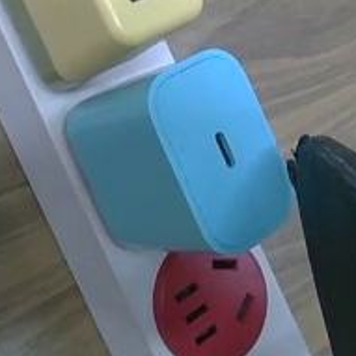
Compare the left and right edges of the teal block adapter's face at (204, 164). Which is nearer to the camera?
the left edge
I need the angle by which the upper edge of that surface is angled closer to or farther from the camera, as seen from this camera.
farther from the camera by 5 degrees
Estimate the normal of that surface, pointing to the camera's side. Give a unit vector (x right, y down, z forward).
(0.50, -0.06, -0.87)
